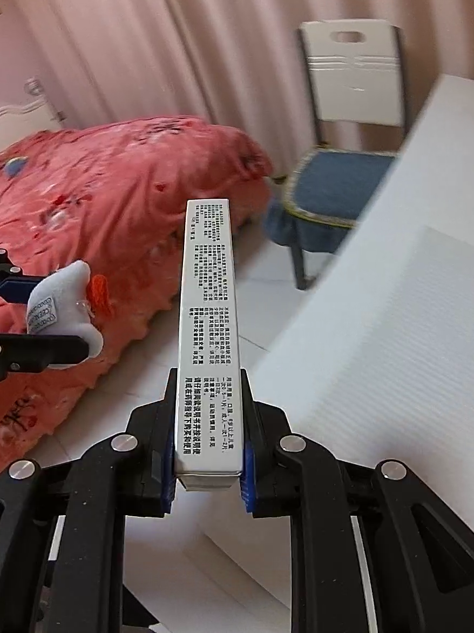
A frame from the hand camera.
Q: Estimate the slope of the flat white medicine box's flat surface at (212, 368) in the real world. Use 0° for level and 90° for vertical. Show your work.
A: Normal (right, down, forward): [0.05, -0.59, -0.81]
Up: [-0.25, -0.58, -0.77]
Result: 17 degrees
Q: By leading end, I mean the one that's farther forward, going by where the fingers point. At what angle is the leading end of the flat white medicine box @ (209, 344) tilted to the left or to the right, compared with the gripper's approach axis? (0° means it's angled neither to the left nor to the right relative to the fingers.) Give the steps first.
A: Ends: upper (207, 198); lower (211, 490)
Axis, lower to upper (right, down, forward): [-0.06, -0.81, 0.58]
Fingers: [-0.10, -0.31, 0.95]
Result: 0 degrees
